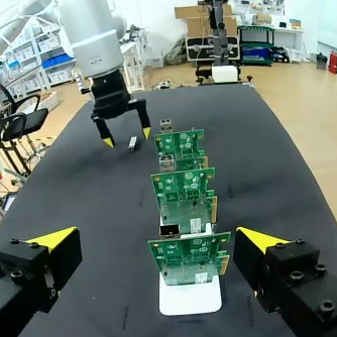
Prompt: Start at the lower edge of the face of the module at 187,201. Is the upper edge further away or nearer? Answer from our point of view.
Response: nearer

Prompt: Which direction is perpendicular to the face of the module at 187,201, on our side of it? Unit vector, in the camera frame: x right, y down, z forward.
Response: [0.00, 0.65, -0.76]

